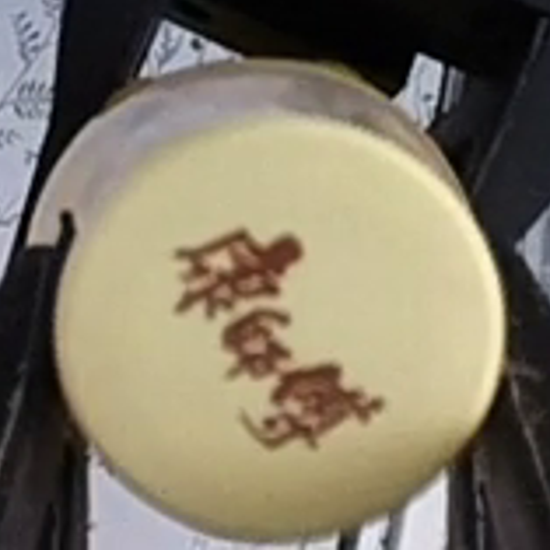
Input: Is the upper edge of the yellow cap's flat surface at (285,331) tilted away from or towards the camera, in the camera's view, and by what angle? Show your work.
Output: Normal (right, down, forward): [-0.01, 0.13, -0.99]
Result: towards by 10°
